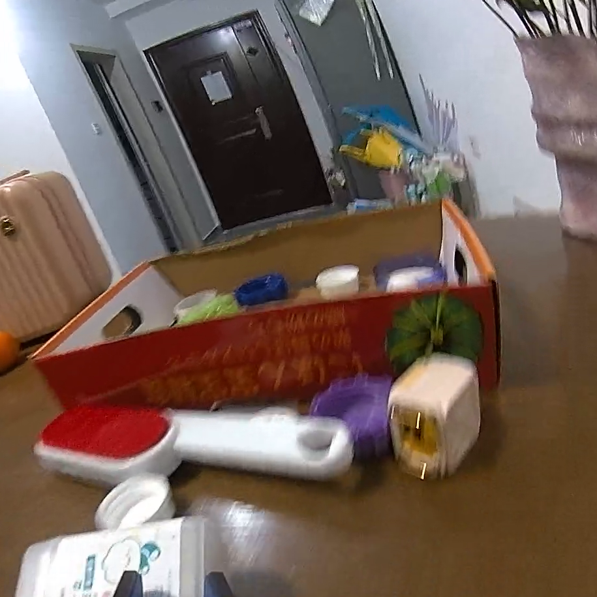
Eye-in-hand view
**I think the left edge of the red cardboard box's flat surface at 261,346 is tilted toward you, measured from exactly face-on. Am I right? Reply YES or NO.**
NO

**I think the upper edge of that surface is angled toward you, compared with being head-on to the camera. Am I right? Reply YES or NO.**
YES

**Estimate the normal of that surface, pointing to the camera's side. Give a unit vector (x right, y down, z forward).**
(-0.16, 0.41, -0.90)

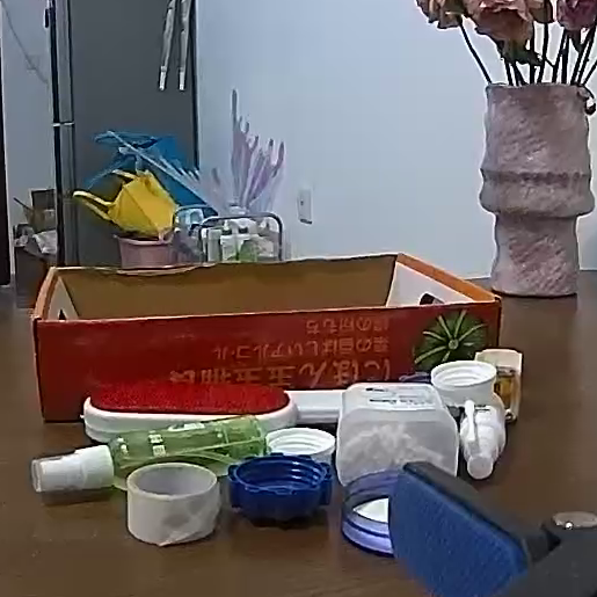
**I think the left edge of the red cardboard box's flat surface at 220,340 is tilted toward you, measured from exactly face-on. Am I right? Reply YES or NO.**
YES

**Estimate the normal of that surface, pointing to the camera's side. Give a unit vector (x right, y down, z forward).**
(0.24, 0.24, -0.94)

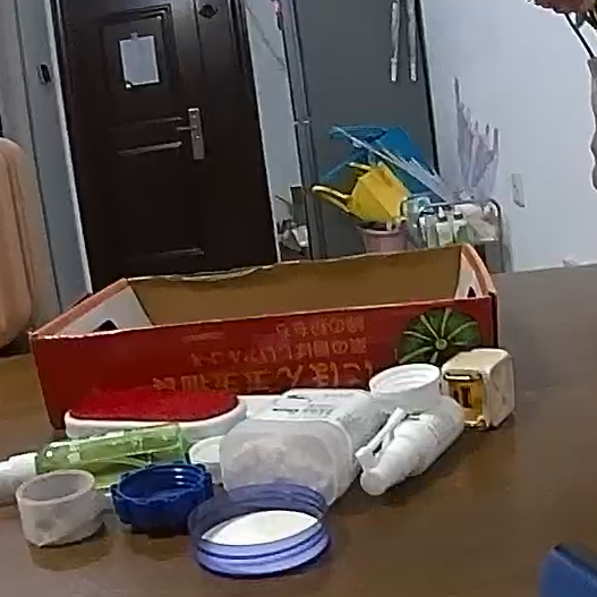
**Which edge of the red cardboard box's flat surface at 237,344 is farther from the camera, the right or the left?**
the left edge

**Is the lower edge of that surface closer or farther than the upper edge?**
farther

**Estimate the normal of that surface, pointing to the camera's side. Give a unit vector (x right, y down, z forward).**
(-0.08, 0.24, -0.97)

